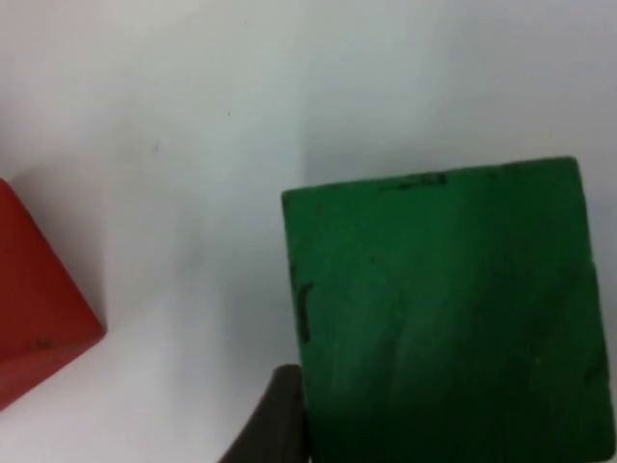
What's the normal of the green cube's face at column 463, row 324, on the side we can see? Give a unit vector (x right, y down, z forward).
x=-0.08, y=-0.09, z=-0.99
